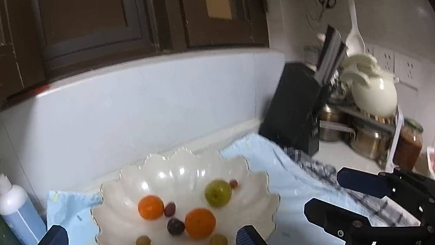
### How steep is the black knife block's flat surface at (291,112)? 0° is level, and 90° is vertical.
88 degrees

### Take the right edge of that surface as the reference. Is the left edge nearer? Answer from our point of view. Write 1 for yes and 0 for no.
0

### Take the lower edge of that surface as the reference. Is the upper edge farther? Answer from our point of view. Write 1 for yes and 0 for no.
0

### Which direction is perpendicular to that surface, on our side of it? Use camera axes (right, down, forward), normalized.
x=-0.71, y=0.30, z=-0.64

